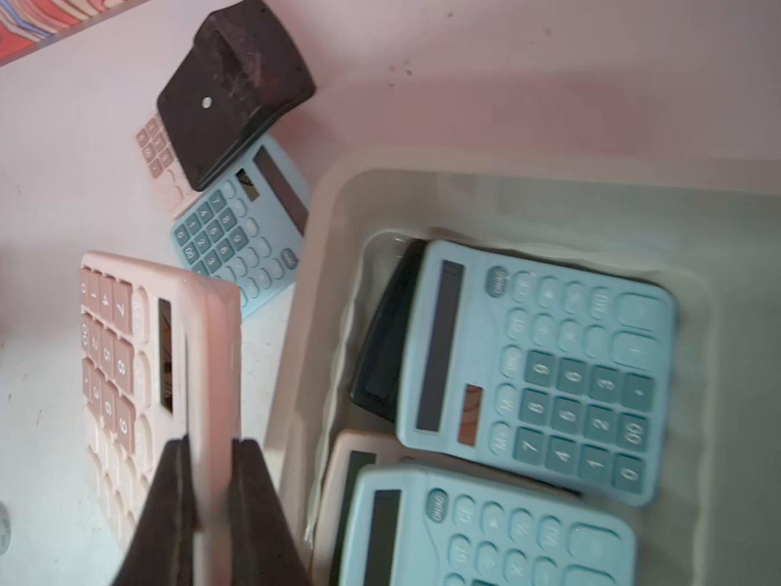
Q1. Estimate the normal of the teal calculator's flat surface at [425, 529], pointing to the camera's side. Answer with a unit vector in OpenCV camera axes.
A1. x=0.27, y=-0.02, z=-0.96

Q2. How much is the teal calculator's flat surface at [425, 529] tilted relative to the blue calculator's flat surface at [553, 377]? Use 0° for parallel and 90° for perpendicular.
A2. 2°.

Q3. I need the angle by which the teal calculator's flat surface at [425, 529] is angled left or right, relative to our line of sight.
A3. Right by 18°.

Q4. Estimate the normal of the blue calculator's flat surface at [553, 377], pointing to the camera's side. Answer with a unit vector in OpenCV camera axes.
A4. x=0.25, y=-0.05, z=-0.97

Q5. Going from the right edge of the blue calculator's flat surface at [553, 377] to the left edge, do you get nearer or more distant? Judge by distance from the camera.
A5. Nearer.

